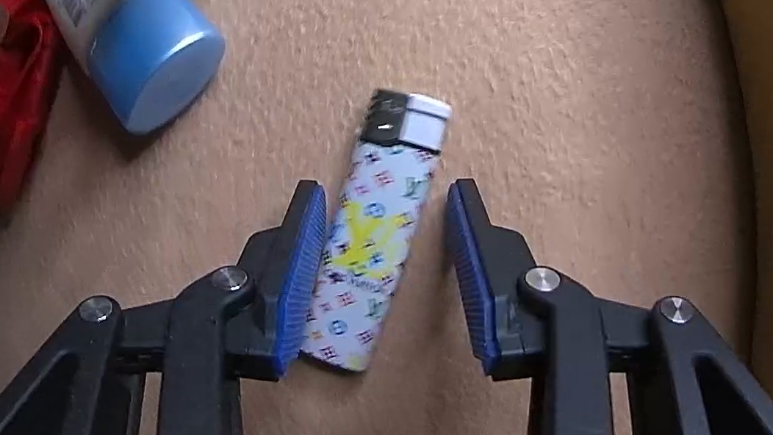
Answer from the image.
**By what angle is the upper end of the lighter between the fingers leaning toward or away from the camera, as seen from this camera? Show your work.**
Ends: upper (418, 93); lower (327, 367)
Axis, lower to upper (right, down, forward): (0.30, -0.95, -0.07)
Result: 7° toward

